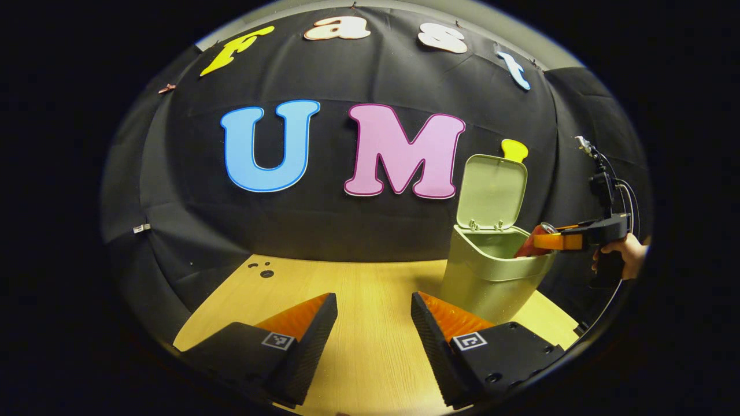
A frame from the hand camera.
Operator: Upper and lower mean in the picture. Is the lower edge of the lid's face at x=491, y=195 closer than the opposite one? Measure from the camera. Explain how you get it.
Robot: Normal (right, down, forward): x=-0.09, y=0.28, z=-0.96
Result: No.
